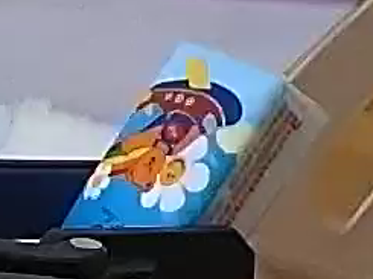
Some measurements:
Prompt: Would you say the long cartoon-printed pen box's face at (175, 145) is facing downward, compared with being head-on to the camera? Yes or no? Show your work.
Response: Normal (right, down, forward): [-0.50, -0.58, -0.65]
Result: no

